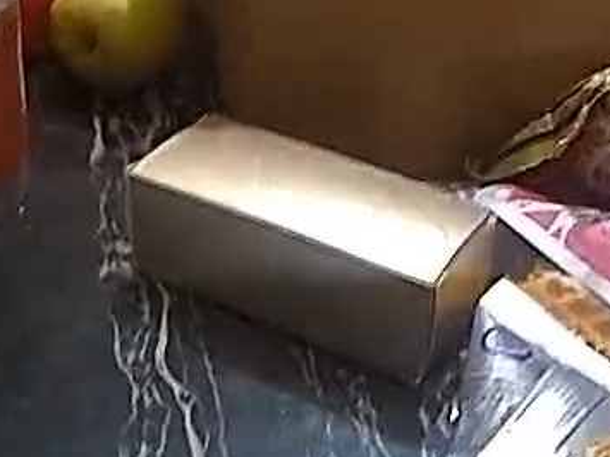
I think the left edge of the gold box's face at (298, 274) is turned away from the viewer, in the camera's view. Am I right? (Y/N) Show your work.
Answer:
Normal (right, down, forward): [-0.49, 0.44, -0.75]
Result: Y
